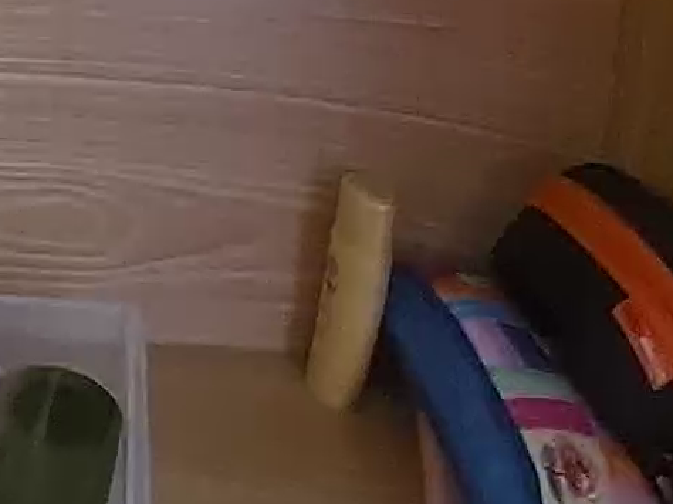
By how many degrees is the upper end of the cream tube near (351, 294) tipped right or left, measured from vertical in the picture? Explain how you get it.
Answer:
Ends: upper (370, 178); lower (327, 408)
Result: 11° right
